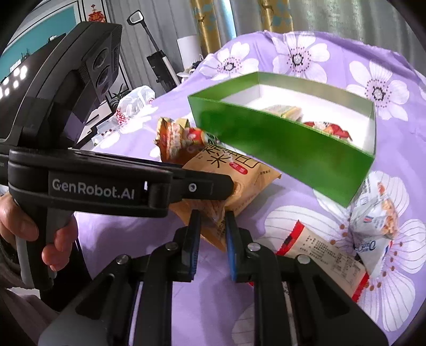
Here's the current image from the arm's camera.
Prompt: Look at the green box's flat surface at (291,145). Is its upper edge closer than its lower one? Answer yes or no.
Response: Yes.

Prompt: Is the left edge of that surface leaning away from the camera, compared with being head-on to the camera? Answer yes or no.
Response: Yes.

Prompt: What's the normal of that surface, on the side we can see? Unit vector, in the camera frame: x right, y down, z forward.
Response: x=-0.74, y=0.57, z=-0.36

